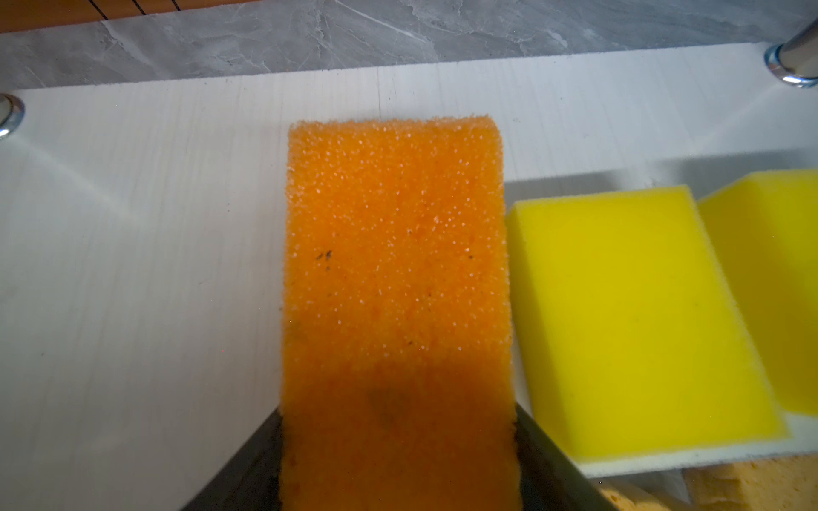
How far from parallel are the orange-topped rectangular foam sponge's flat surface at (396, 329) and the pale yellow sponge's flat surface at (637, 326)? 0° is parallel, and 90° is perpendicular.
9 degrees.

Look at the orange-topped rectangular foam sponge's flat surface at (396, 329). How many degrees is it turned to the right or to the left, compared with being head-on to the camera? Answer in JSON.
{"direction": "left", "degrees": 2}

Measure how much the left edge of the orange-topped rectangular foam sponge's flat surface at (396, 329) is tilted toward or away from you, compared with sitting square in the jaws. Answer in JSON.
{"direction": "away", "degrees": 2}

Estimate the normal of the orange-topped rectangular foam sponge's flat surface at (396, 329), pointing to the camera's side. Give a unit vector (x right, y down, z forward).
x=0.01, y=-0.14, z=-0.99

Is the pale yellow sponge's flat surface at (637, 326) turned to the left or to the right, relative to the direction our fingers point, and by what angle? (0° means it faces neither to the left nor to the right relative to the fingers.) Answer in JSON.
{"direction": "left", "degrees": 1}

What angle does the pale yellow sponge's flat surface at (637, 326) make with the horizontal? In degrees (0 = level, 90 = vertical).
1 degree.

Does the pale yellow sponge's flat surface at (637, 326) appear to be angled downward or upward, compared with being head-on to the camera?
Up.

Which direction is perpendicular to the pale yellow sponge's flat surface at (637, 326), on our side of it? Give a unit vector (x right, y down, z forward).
x=0.03, y=-0.29, z=-0.96

